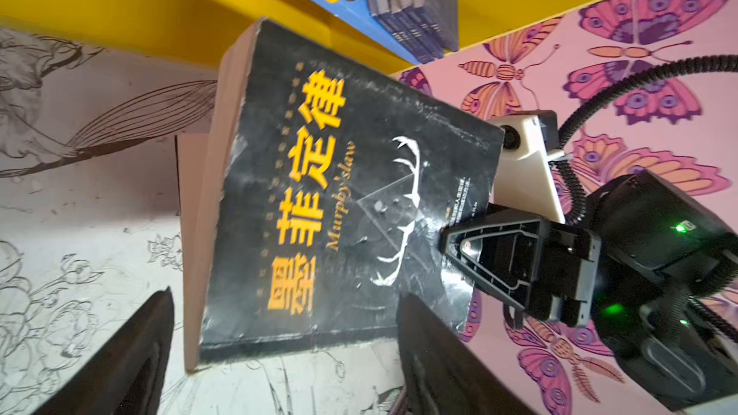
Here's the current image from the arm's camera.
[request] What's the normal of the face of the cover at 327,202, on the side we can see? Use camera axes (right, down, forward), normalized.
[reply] (0.72, 0.20, -0.66)
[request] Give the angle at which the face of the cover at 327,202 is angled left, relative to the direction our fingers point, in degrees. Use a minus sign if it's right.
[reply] -33
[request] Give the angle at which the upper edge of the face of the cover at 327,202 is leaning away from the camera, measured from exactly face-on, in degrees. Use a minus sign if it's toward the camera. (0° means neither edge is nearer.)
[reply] -15
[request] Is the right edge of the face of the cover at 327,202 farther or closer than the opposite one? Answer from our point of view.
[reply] farther
